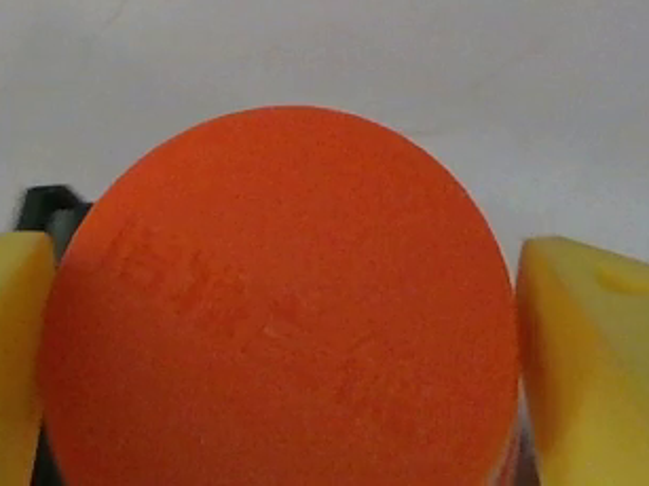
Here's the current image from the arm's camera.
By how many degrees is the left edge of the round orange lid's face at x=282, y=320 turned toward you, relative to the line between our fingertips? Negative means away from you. -6
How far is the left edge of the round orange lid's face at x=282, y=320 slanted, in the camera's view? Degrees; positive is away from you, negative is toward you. 6
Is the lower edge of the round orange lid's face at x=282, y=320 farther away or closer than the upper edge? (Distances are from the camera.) Closer.
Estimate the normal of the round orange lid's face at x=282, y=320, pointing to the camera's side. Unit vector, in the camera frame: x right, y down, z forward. (-0.06, -0.25, -0.97)
